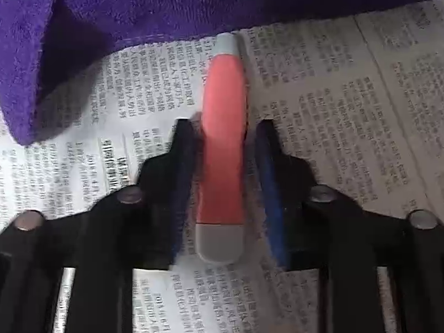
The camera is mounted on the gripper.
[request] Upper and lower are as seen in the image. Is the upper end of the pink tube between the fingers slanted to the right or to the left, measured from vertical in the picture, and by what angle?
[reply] Right by 2 degrees.
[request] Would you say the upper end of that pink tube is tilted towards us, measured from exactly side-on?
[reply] No.
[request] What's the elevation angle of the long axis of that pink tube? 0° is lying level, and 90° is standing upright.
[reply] 2 degrees.
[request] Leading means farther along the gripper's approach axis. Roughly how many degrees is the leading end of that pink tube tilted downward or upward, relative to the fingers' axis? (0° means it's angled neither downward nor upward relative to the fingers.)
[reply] Up by 47 degrees.
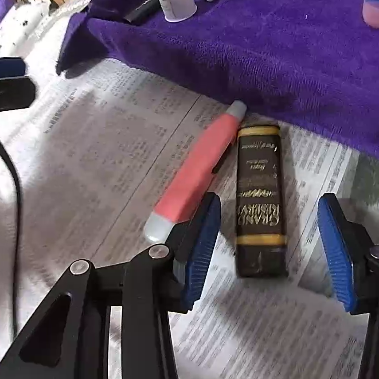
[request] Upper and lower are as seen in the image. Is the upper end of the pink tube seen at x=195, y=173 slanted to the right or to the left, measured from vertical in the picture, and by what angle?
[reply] Right by 33 degrees.
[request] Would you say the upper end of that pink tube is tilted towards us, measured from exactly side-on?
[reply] No.
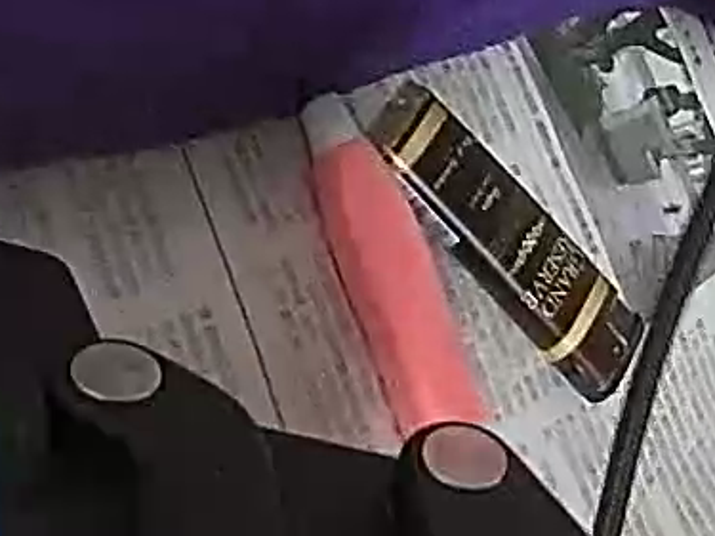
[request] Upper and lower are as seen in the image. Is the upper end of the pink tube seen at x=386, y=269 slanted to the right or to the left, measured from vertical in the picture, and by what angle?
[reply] Left by 21 degrees.
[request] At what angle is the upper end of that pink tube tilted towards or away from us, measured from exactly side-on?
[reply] Away by 5 degrees.
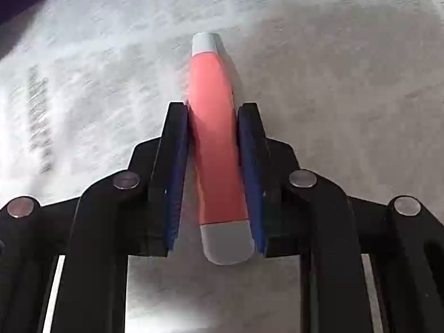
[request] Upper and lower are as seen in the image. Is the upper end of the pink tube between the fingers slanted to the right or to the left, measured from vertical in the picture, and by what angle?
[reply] Left by 6 degrees.
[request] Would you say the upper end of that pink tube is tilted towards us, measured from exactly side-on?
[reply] No.
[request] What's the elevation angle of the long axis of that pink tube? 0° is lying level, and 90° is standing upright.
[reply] 5 degrees.
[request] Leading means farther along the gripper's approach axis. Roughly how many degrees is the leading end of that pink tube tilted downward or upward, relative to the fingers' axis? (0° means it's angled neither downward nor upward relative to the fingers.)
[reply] Up by 36 degrees.
